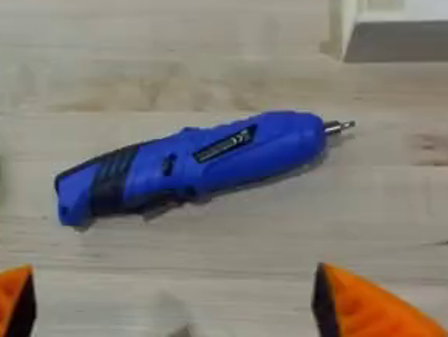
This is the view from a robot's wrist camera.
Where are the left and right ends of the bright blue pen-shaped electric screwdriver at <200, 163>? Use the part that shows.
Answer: <55, 201> and <354, 123>
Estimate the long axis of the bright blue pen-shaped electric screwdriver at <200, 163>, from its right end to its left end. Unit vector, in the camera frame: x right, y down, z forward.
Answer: x=-0.97, y=0.24, z=-0.04
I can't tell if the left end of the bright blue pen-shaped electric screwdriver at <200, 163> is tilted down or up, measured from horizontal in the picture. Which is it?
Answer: down
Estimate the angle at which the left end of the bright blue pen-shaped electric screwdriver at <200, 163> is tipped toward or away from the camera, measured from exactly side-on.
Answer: 0°
